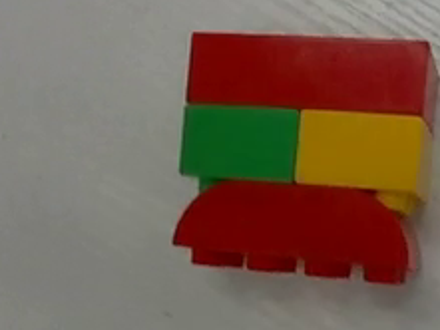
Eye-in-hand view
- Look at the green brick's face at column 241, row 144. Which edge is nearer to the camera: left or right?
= Right
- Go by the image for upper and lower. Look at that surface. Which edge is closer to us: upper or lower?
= Lower
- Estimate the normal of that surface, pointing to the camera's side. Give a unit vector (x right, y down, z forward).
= x=-0.35, y=-0.14, z=-0.93
